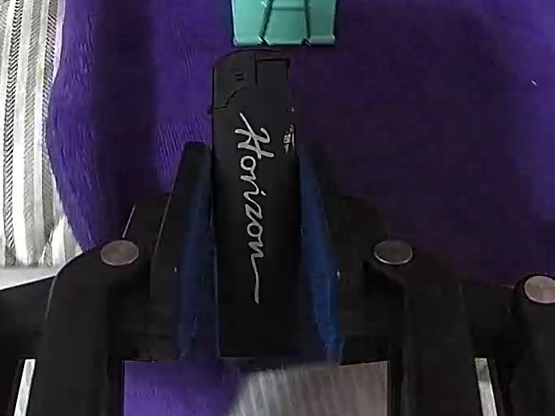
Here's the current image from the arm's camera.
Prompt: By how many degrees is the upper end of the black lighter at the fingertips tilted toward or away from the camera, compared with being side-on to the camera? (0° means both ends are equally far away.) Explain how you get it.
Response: Ends: upper <250, 49>; lower <262, 358>
Axis, lower to upper (right, down, forward): x=-0.05, y=-0.99, z=0.11
Result: away from the camera by 8 deg

